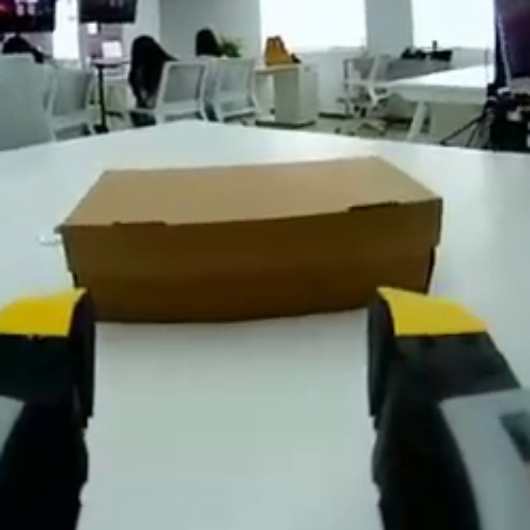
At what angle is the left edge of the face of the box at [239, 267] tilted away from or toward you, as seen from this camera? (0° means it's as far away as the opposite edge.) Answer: 4 degrees toward
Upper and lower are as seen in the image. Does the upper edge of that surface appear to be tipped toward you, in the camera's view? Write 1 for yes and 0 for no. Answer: 1
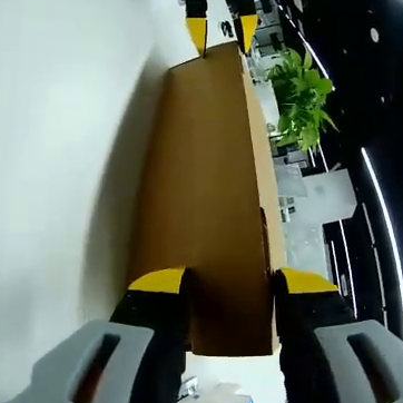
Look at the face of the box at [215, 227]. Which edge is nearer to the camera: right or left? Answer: right
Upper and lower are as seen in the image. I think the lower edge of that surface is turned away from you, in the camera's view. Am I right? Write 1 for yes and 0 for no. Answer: 0
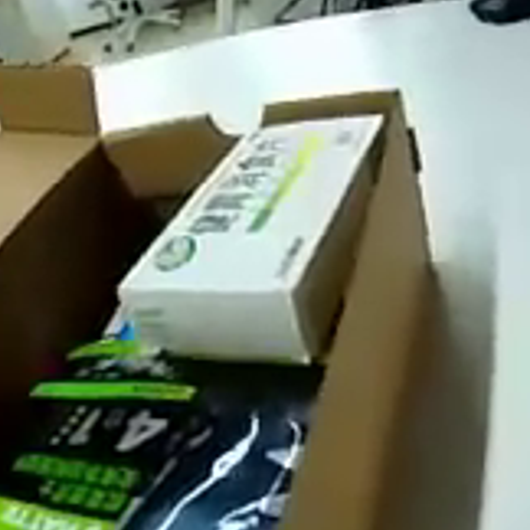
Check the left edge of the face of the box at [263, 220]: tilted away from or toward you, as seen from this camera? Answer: away
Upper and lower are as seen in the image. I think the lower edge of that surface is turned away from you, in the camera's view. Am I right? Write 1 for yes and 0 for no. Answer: 0
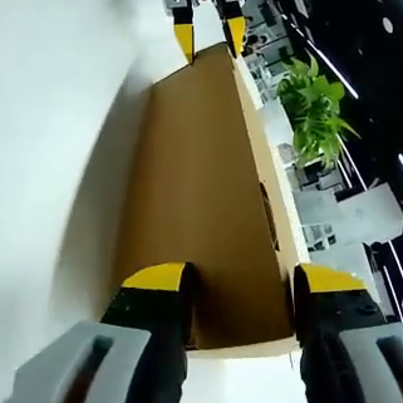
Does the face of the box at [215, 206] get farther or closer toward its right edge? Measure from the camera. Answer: closer
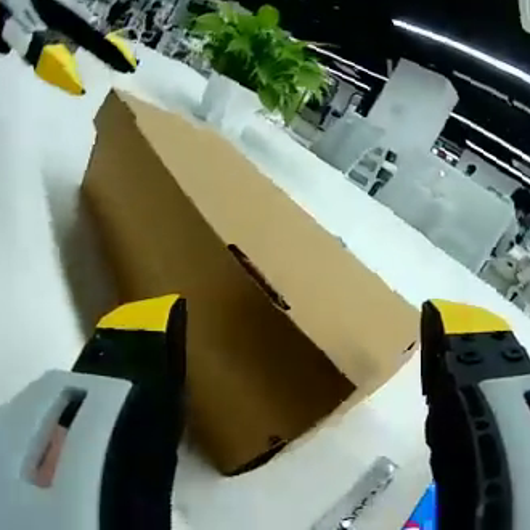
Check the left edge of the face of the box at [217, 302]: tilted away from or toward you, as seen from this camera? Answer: away
